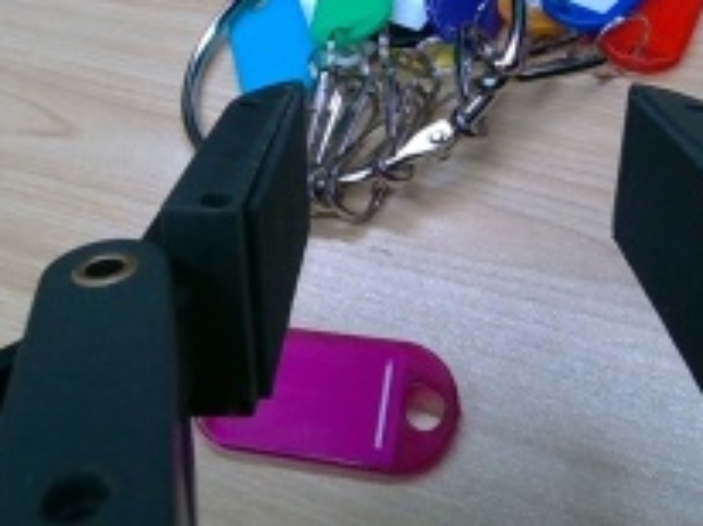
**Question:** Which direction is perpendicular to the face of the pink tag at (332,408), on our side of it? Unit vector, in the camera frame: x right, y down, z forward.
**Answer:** [-0.21, -0.32, -0.92]

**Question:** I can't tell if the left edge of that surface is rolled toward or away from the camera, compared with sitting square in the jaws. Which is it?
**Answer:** Away from the camera

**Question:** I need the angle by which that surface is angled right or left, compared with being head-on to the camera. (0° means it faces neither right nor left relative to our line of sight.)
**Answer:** Left by 14°

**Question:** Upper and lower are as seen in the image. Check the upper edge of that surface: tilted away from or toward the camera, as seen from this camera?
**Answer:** Away from the camera

